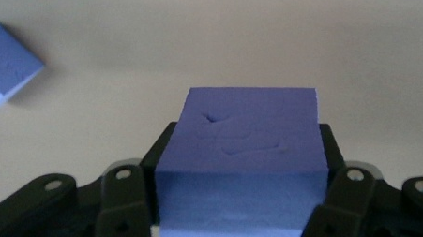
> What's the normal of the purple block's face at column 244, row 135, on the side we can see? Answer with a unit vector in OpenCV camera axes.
[-0.04, -0.84, -0.55]
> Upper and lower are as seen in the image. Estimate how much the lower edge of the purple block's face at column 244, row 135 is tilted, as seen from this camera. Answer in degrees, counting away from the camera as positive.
-54
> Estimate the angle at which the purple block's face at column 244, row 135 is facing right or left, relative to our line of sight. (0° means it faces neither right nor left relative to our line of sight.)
Left by 1°.
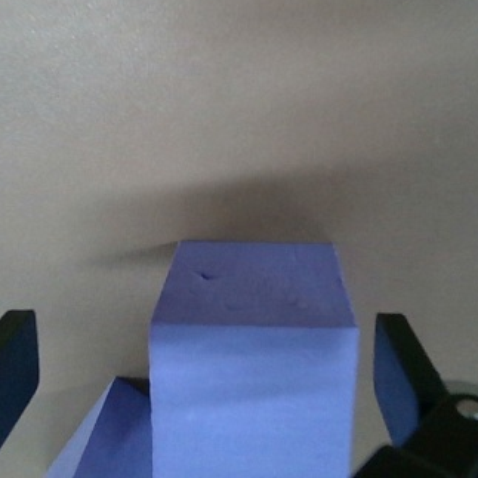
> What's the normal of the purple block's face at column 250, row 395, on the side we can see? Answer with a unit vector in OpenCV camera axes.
[-0.03, 0.38, -0.93]
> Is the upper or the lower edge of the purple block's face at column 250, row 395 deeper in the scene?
The lower edge.
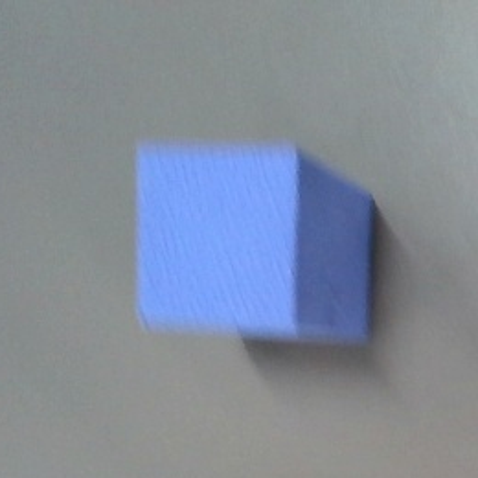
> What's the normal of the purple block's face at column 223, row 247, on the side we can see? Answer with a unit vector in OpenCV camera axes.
[-0.54, -0.16, -0.82]
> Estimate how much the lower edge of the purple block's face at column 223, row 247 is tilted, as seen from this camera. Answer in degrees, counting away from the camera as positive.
-11
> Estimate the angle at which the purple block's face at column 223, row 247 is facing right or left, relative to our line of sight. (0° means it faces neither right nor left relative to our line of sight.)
Left by 35°.
